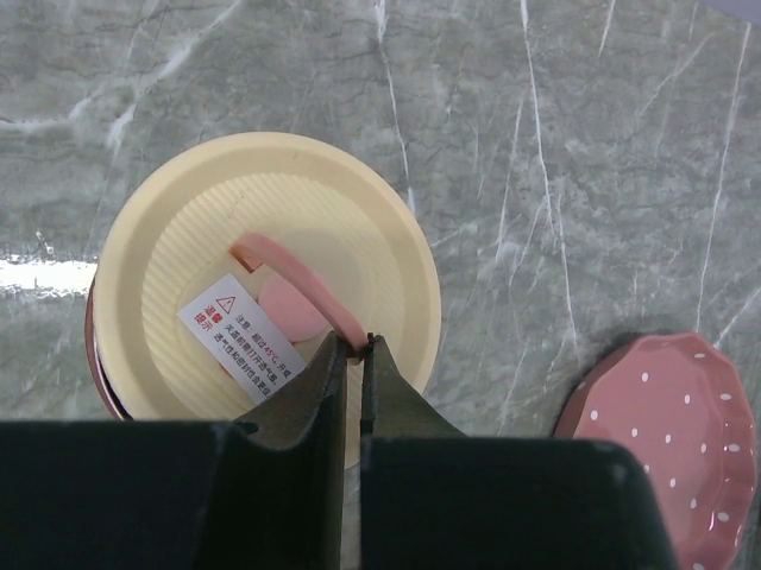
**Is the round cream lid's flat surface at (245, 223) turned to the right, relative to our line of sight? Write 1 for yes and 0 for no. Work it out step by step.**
Normal (right, down, forward): [0.43, 0.04, -0.90]
Result: 1

